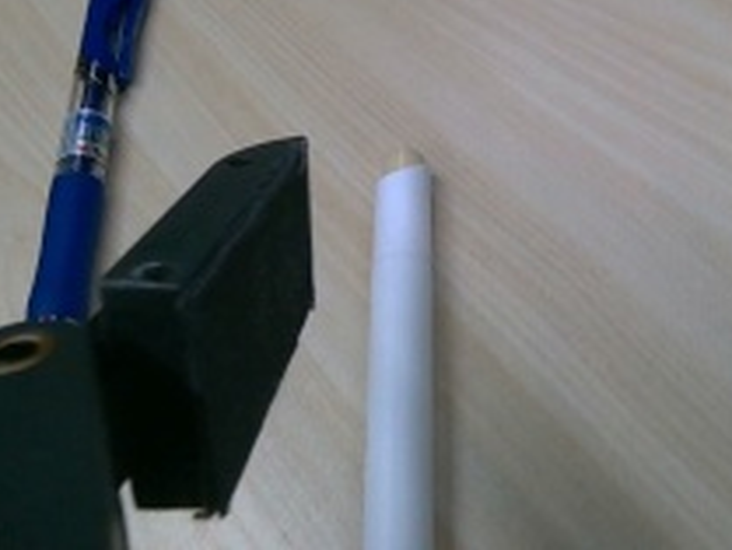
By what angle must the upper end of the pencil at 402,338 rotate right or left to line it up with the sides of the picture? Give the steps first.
Ends: upper 407,152; lower 398,549
Result: turn it 1 degree left
